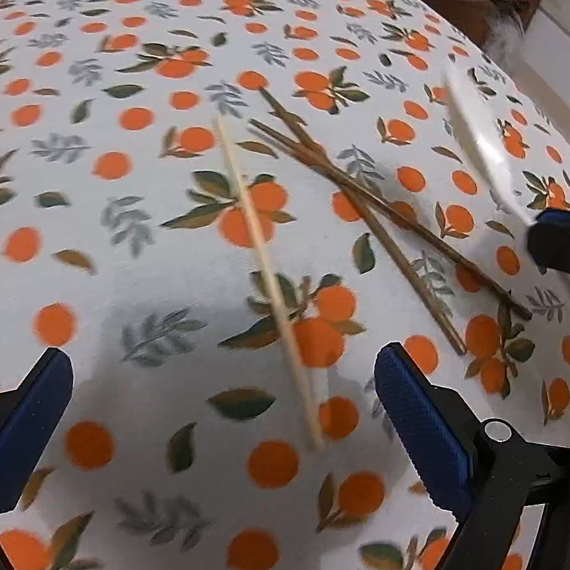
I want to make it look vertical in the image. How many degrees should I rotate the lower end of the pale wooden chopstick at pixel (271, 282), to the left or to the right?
turn it 17° to the left
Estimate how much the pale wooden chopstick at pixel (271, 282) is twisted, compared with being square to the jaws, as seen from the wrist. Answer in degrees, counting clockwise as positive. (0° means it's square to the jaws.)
-18
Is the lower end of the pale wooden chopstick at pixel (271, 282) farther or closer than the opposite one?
closer
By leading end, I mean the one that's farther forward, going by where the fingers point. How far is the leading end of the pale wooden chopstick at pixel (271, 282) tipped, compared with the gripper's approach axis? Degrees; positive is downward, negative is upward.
-46
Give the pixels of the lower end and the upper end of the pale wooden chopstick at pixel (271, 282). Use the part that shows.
(321, 450) and (217, 115)
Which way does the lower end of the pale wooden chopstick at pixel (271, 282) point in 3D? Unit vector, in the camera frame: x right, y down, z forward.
[0.29, 0.90, -0.33]
